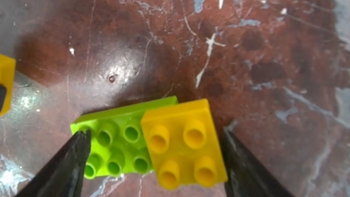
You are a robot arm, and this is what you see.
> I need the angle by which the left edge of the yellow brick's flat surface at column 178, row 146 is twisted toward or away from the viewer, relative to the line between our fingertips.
Away by 10 degrees
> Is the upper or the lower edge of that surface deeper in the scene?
Lower
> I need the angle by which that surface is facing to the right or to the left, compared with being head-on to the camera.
Left by 4 degrees
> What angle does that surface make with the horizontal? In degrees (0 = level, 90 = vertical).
6 degrees
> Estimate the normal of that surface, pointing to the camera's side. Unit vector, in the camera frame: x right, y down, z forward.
[-0.06, 0.35, -0.93]
